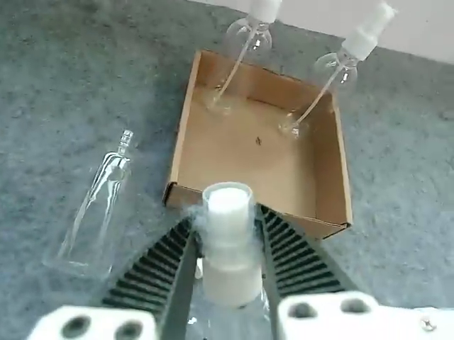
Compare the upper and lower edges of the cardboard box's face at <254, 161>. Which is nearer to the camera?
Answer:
The lower edge.
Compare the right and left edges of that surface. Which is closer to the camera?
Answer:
The left edge.
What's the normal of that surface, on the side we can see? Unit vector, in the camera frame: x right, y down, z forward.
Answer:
[0.29, -0.44, -0.85]
